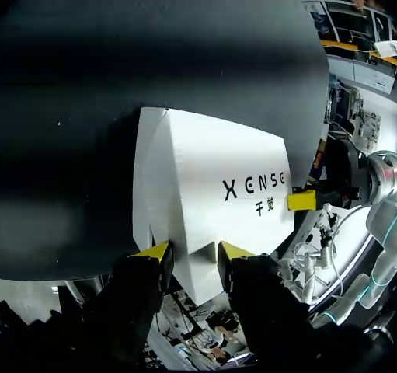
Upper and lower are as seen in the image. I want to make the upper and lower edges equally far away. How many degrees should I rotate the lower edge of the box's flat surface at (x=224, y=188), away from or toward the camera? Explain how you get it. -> Normal (right, down, forward): x=0.59, y=0.00, z=-0.81
Result: 0°.
